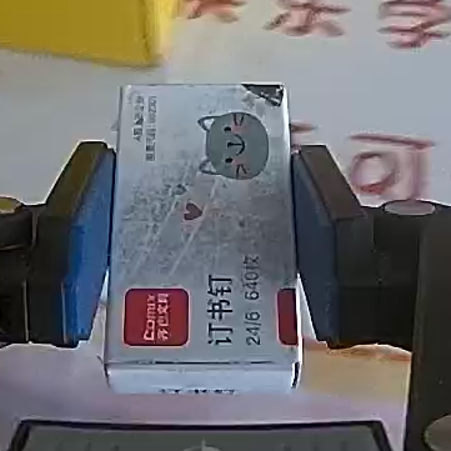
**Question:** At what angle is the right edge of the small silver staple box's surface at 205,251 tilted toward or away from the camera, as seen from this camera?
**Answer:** 1° away from the camera

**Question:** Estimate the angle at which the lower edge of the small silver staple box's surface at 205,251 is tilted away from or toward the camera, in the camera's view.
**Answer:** 24° toward the camera

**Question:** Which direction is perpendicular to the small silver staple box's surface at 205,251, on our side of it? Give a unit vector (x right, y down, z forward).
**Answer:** [0.03, -0.44, -0.90]

